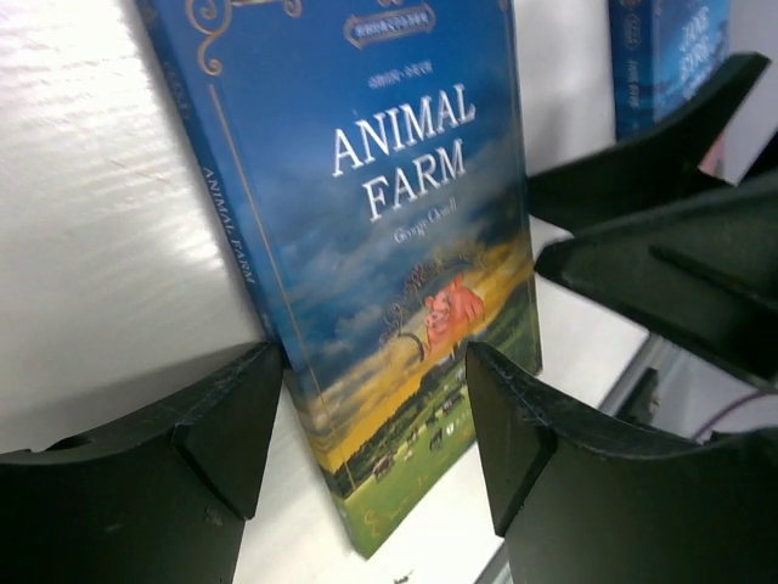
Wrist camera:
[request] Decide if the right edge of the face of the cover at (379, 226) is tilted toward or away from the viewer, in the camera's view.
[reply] away from the viewer
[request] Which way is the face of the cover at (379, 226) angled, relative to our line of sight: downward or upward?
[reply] downward
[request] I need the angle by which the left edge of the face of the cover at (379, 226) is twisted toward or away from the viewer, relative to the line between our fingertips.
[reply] 45° toward the viewer
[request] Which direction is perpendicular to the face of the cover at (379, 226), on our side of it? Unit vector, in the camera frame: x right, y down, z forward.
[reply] [0.71, 0.20, -0.68]
